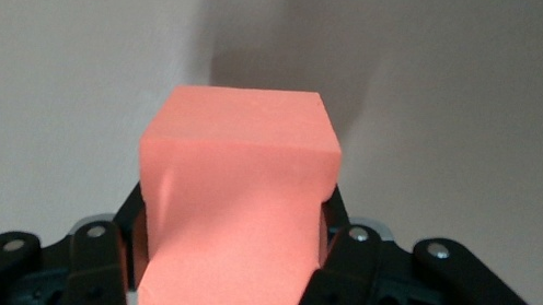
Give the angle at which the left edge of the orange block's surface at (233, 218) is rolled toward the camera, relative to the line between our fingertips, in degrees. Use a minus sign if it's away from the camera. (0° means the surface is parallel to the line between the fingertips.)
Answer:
5
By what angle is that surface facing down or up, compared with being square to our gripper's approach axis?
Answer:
9° down
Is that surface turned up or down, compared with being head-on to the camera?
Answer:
down
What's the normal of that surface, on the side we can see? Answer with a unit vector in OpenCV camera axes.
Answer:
(0.11, 0.46, -0.88)
